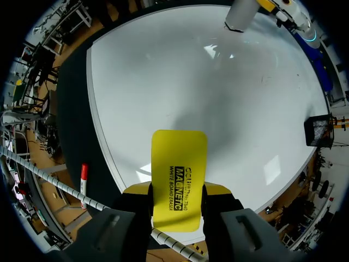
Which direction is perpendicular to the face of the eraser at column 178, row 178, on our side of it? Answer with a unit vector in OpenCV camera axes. x=0.01, y=-0.16, z=-0.99
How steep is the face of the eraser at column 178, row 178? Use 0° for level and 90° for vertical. 8 deg.
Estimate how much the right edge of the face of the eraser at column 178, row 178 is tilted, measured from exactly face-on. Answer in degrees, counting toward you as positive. -3
